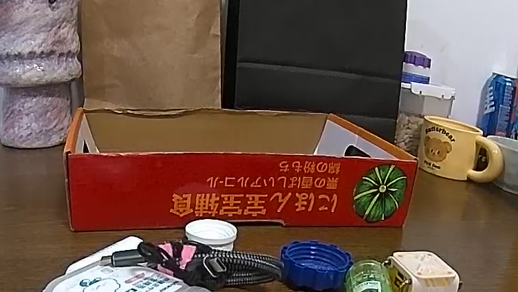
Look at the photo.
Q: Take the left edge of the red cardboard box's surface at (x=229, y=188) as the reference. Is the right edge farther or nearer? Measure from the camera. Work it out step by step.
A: Normal (right, down, forward): [0.27, 0.29, -0.92]
Result: Farther.
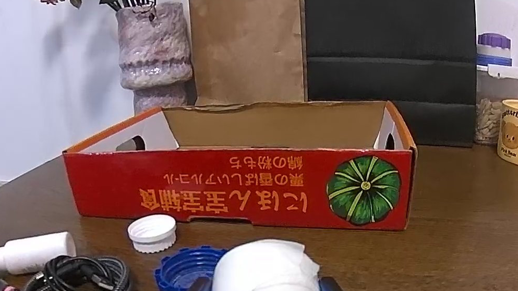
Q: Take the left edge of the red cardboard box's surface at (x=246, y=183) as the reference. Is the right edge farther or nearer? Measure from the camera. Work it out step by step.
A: Normal (right, down, forward): [-0.22, 0.33, -0.92]
Result: Nearer.
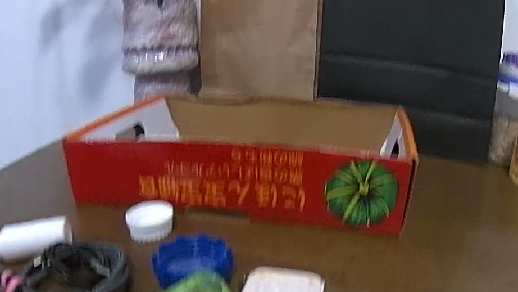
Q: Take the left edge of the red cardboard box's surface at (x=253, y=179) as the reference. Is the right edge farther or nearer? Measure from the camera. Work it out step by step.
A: Normal (right, down, forward): [-0.25, 0.33, -0.91]
Result: Nearer.
